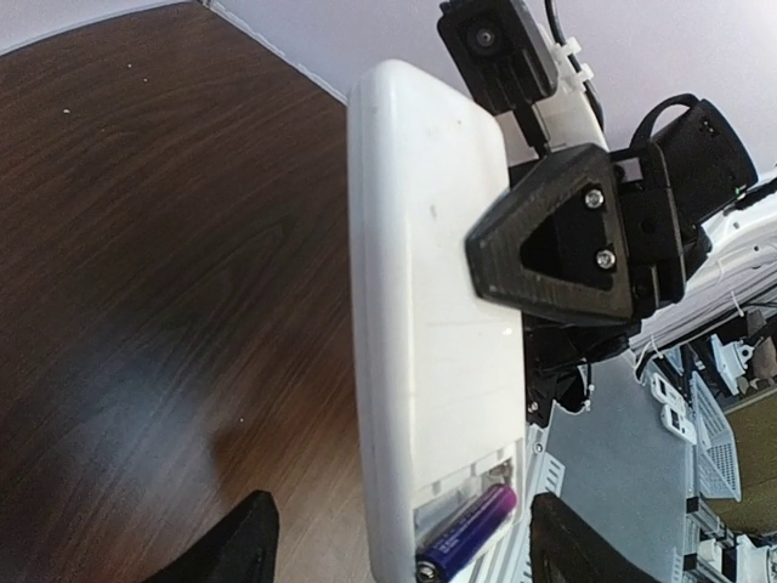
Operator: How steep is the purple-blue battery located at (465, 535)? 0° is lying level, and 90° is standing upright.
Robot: 8°
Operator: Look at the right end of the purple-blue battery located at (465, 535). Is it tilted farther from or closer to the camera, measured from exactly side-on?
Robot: farther from the camera
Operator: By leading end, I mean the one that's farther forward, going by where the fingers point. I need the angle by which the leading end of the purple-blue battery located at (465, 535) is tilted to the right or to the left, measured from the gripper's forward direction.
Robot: 41° to the right
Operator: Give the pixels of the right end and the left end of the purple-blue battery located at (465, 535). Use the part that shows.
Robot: (511, 489) and (416, 579)
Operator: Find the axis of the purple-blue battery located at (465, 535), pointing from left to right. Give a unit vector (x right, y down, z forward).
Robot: (0.67, -0.09, 0.74)
